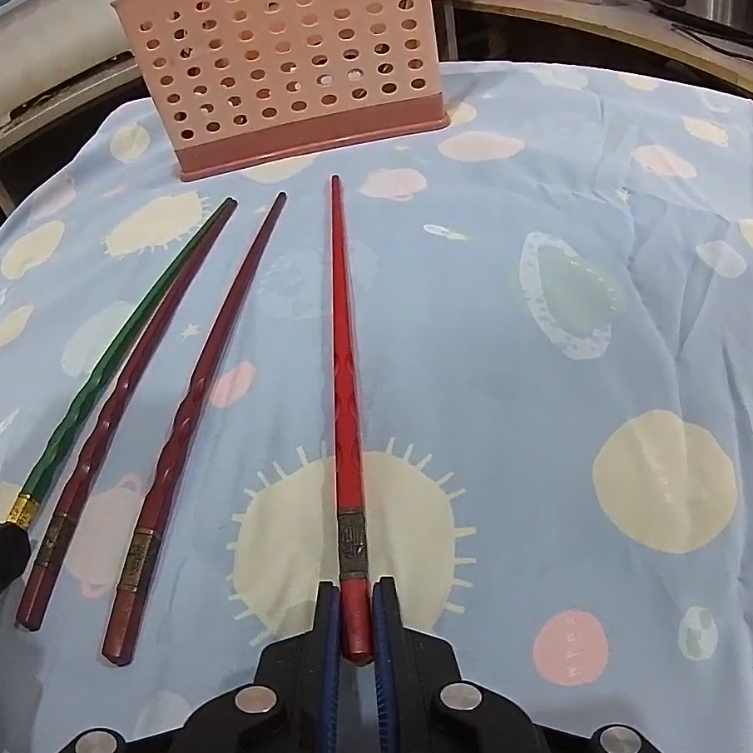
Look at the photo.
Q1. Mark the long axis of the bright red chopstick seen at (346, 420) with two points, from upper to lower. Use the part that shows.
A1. (336, 175) and (358, 666)

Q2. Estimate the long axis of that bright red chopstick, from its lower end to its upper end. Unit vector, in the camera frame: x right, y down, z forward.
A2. (-0.07, -0.73, 0.68)

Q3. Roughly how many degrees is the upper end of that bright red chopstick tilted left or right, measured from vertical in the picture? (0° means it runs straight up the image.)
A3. left by 3°

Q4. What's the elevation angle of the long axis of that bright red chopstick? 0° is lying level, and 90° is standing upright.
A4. 1°

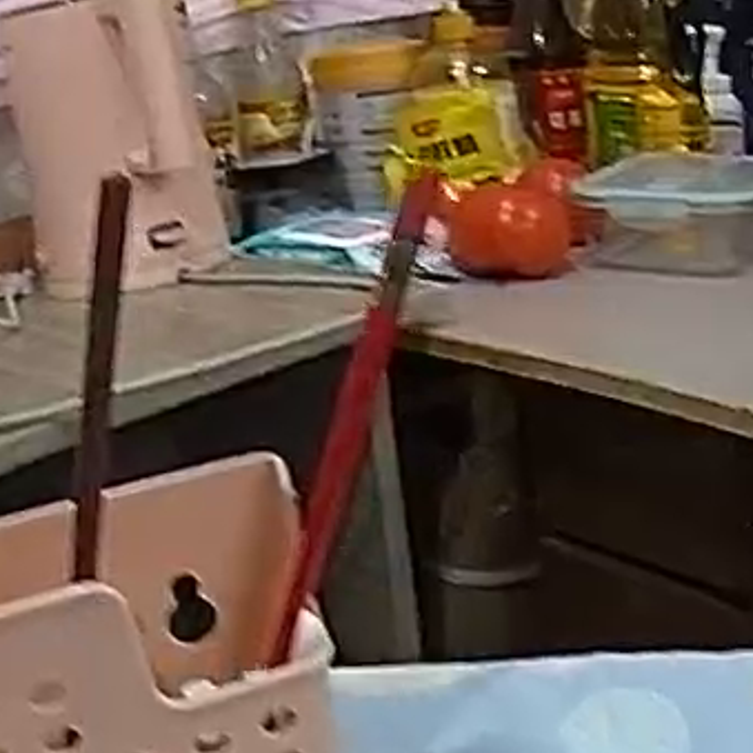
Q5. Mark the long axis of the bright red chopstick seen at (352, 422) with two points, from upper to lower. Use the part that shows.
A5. (426, 175) and (280, 671)

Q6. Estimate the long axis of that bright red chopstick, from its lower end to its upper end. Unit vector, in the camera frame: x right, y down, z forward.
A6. (0.28, -0.96, 0.01)

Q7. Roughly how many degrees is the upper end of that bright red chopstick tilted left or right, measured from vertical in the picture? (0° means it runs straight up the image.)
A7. right by 16°

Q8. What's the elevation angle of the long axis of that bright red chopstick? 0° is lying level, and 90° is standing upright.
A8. 58°

